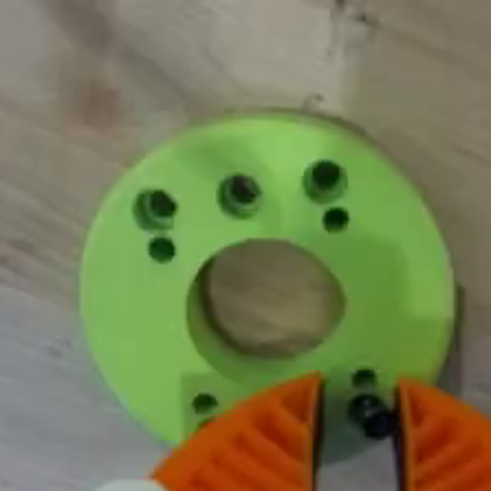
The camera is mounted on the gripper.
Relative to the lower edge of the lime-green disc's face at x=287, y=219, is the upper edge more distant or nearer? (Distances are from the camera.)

Nearer.

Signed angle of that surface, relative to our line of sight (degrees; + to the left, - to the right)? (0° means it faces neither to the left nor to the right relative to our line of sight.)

2

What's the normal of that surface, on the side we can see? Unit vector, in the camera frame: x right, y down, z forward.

[-0.09, 0.26, -0.96]

